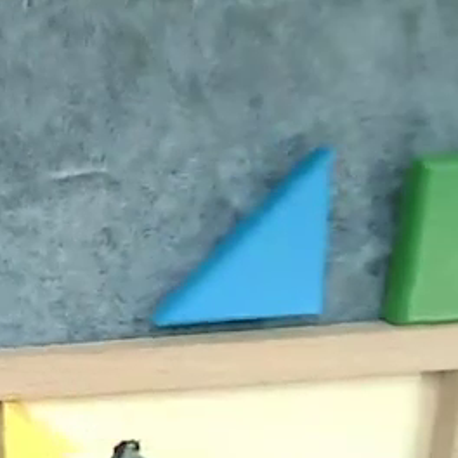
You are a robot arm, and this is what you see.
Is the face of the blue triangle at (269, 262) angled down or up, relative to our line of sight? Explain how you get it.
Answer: Normal (right, down, forward): x=0.28, y=0.15, z=-0.95
Result: Down
